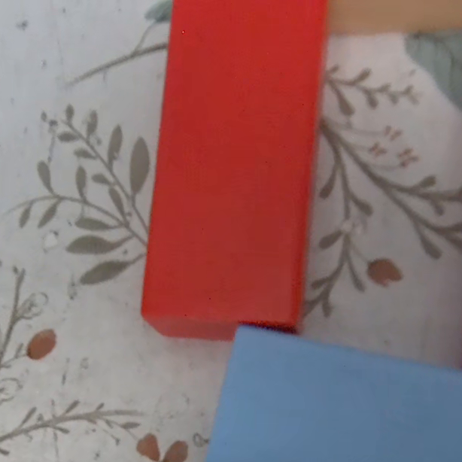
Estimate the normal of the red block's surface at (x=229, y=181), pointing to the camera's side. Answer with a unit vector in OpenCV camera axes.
x=-0.17, y=-0.40, z=-0.90
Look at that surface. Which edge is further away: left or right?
The left edge
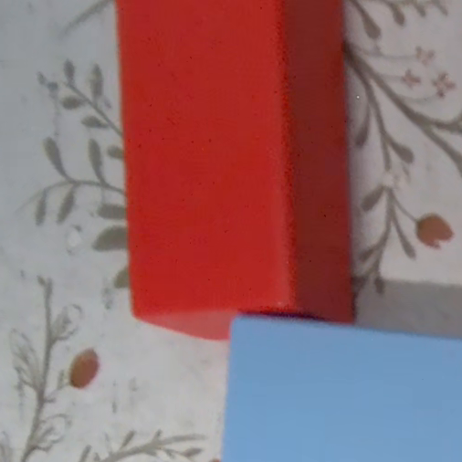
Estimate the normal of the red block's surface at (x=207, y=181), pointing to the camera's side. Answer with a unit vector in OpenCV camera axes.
x=-0.65, y=-0.27, z=-0.71
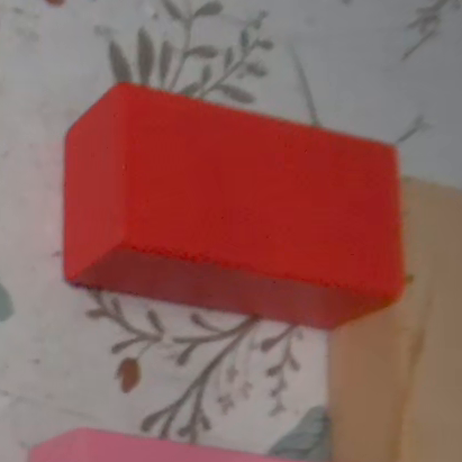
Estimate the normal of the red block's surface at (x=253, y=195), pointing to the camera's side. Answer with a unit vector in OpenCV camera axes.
x=0.68, y=-0.36, z=-0.64
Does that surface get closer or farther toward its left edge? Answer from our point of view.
Closer
